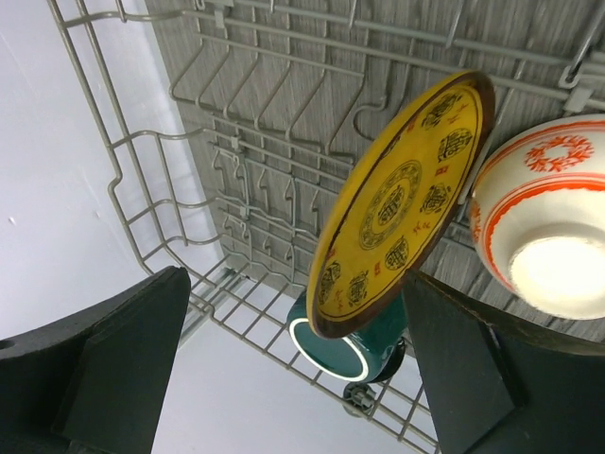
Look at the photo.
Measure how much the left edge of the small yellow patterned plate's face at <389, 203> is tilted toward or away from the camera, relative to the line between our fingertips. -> Toward the camera by 43°
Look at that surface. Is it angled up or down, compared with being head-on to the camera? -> Down
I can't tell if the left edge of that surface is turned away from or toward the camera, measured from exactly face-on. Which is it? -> Toward the camera
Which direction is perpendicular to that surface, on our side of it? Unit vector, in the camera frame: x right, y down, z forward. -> [0.69, 0.51, -0.51]
